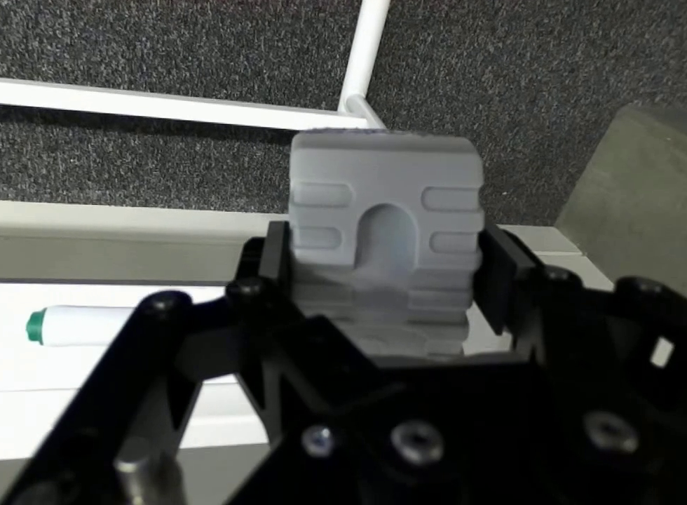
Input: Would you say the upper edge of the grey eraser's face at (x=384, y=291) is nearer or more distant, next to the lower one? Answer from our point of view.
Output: nearer
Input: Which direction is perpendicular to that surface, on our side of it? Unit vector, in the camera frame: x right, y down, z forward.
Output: x=0.07, y=0.17, z=-0.98
